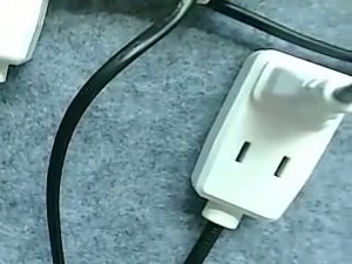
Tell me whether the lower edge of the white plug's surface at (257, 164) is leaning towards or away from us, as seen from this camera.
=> away from us
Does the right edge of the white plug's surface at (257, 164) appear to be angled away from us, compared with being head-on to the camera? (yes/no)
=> yes
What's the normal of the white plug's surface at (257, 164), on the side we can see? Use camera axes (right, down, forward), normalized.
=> [0.10, 0.16, -0.98]
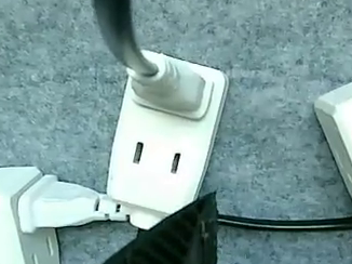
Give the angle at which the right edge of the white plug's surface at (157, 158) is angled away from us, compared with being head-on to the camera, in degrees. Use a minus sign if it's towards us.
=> -12
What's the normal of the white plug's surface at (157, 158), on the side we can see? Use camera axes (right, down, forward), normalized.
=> [-0.17, 0.17, -0.97]
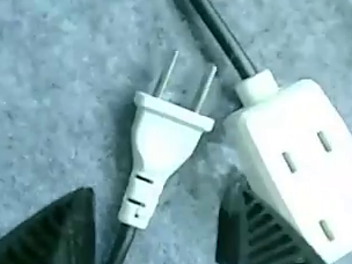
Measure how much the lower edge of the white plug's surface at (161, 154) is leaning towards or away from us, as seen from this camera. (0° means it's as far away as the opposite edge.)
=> away from us by 7°
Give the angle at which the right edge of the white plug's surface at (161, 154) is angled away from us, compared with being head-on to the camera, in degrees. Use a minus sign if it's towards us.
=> 14
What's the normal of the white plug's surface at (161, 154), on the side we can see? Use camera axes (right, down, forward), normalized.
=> [0.27, 0.08, -0.96]
